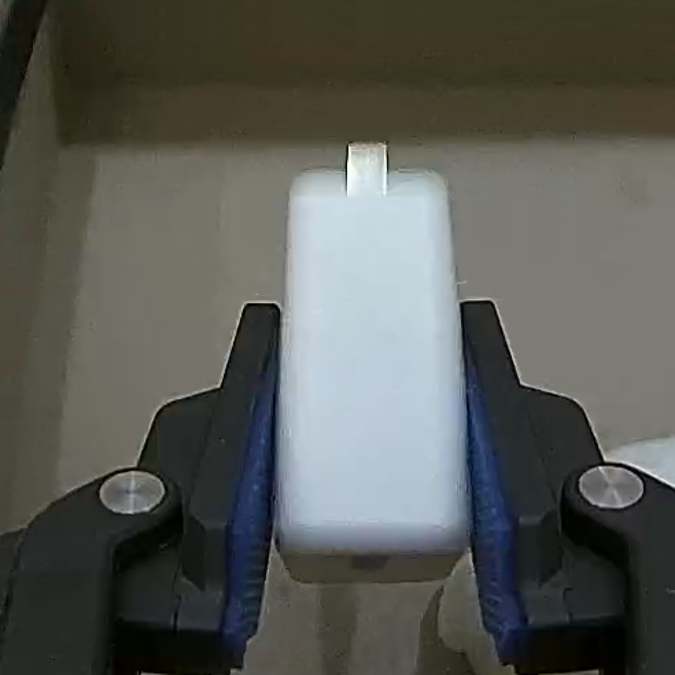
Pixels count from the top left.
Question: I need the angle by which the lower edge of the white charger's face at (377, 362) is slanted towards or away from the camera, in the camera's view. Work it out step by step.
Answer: Normal (right, down, forward): [-0.03, -0.46, -0.89]
Result: Towards by 26°

